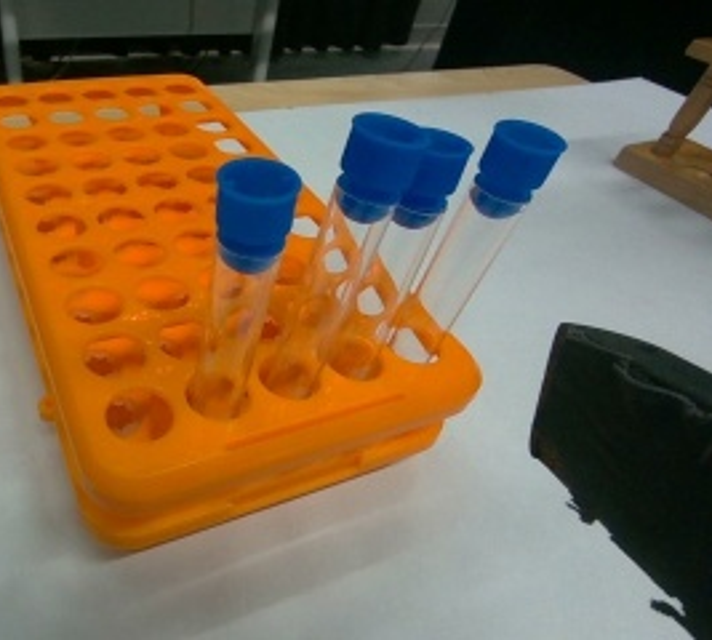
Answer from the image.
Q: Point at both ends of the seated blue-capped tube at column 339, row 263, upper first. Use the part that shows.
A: column 396, row 118 and column 287, row 397
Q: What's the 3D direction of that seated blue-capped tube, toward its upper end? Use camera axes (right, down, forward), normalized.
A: x=0.30, y=-0.67, z=-0.68
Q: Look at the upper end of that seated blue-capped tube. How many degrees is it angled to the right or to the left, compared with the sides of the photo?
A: Right by 21°.
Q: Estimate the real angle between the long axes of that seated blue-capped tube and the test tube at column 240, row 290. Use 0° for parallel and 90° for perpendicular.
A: 2°.
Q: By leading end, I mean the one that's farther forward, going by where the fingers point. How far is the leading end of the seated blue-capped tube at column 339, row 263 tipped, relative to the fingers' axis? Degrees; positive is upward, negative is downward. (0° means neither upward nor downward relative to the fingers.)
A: -60
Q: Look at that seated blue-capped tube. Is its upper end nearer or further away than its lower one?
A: Nearer.
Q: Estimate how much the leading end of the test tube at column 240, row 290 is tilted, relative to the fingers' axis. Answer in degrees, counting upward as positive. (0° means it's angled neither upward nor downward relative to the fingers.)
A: -58
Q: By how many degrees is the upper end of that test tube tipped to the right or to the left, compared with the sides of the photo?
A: Right by 12°.
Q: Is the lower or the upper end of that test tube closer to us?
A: Upper.
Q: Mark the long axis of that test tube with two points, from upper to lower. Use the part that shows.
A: column 267, row 159 and column 213, row 418
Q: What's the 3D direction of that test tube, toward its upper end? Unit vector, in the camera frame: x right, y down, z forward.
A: x=0.28, y=-0.65, z=-0.71
